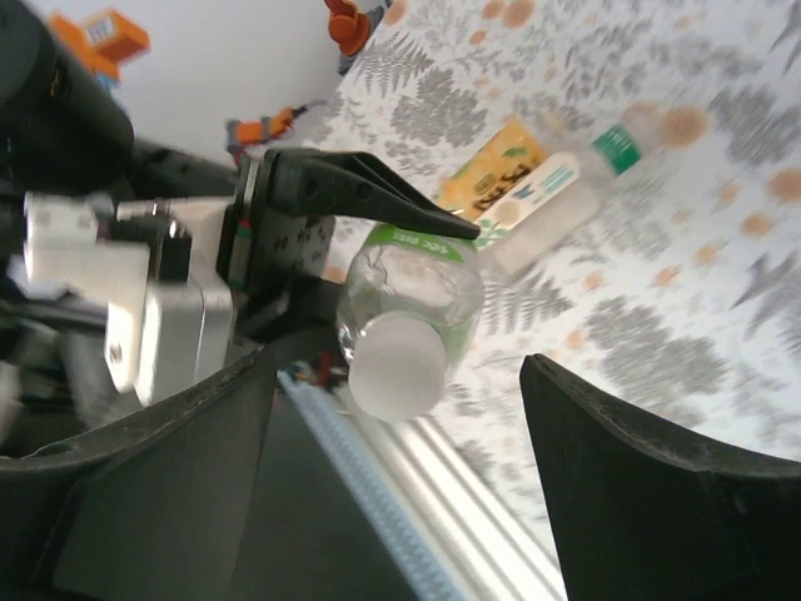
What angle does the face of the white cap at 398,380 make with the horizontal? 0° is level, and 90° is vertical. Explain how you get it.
Normal (right, down, forward): (-0.12, 0.36, -0.93)
Up: (-0.58, -0.22, -0.78)
Result: 44 degrees
